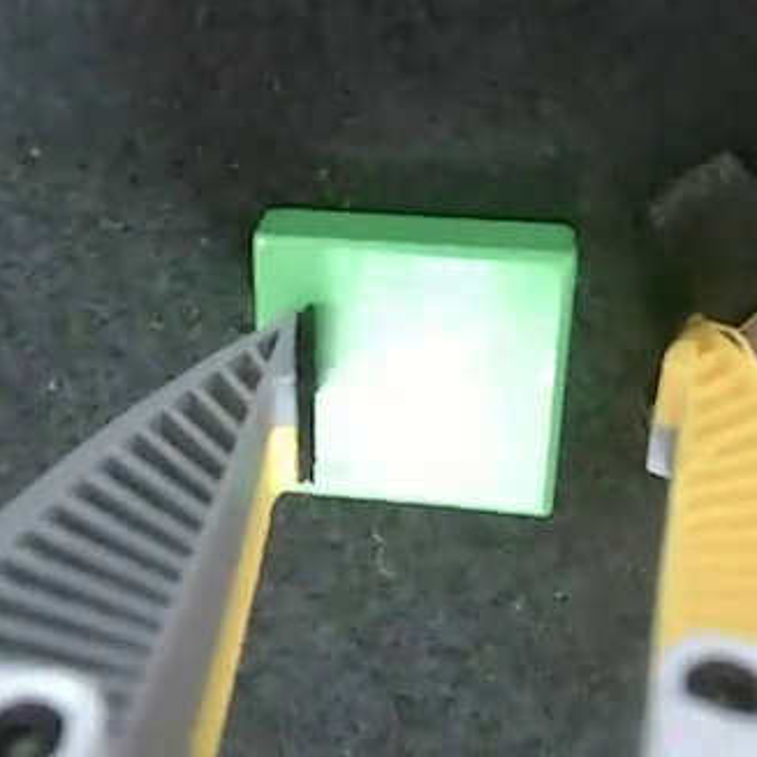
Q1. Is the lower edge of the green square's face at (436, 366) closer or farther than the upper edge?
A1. farther

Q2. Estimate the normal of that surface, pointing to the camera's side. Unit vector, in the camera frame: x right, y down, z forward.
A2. (-0.03, 0.54, -0.84)

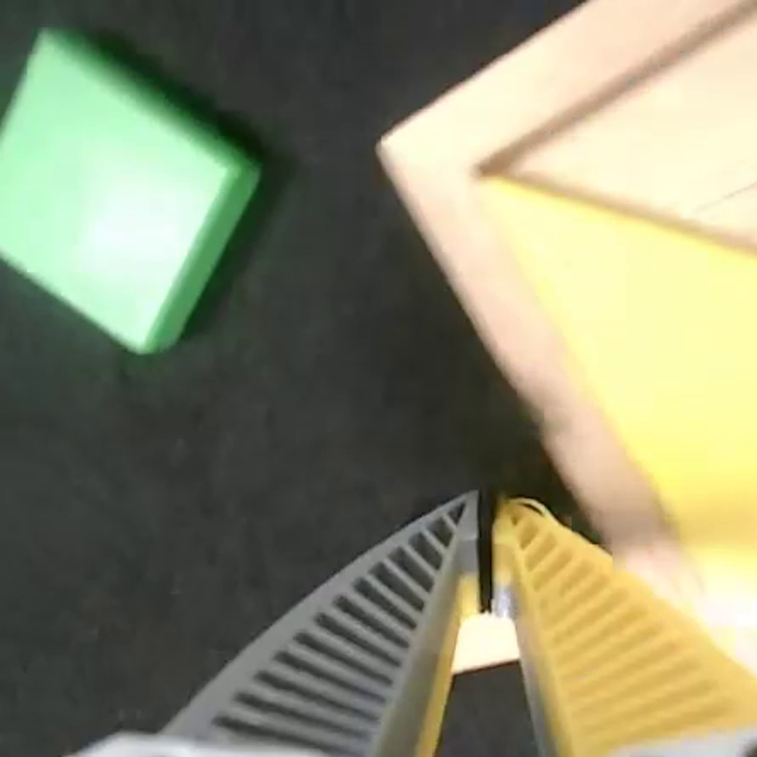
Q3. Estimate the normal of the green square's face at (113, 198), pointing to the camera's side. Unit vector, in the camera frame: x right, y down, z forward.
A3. (-0.35, 0.23, -0.91)

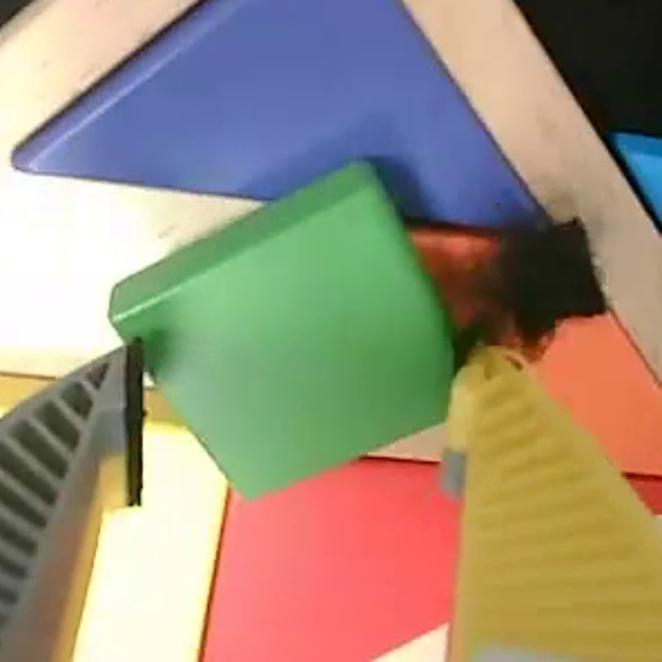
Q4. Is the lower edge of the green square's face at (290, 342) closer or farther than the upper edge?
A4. farther

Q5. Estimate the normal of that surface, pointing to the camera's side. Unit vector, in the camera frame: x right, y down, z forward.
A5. (0.16, 0.54, -0.83)

